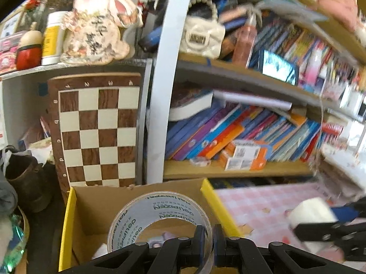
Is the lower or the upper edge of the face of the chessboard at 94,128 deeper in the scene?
the lower edge
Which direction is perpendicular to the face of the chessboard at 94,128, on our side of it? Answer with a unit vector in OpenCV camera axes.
(0.28, 0.38, -0.88)
